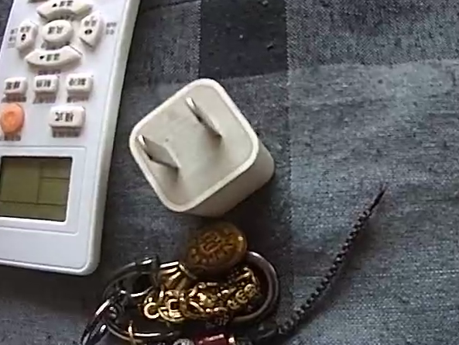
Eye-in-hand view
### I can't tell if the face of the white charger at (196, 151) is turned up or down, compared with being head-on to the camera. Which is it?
up

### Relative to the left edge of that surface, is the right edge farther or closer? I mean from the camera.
closer

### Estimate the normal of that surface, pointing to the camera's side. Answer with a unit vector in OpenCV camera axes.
(-0.20, -0.14, -0.97)

